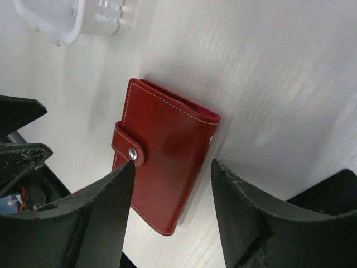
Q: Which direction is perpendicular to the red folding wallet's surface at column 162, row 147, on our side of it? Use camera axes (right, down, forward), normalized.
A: [-0.59, 0.14, -0.80]
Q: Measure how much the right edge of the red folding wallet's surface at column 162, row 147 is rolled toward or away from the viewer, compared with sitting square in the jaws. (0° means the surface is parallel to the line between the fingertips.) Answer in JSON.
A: {"direction": "toward", "degrees": 37}
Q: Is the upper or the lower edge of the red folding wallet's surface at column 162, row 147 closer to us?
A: Upper
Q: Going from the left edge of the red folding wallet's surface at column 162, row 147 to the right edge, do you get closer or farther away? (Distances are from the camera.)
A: Closer
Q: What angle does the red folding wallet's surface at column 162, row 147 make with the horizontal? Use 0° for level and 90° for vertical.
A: 3 deg
